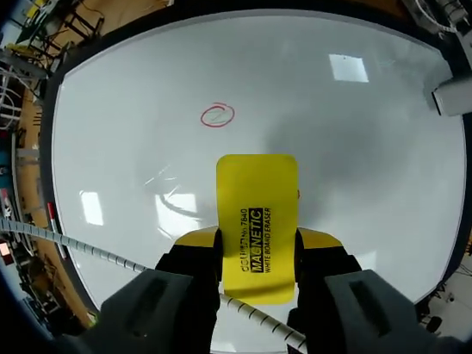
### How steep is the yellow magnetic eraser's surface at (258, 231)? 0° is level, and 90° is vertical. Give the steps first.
Normal (right, down, forward): [-0.12, 0.00, -0.99]
Up: [-0.11, 0.10, -0.99]
Result: 6 deg

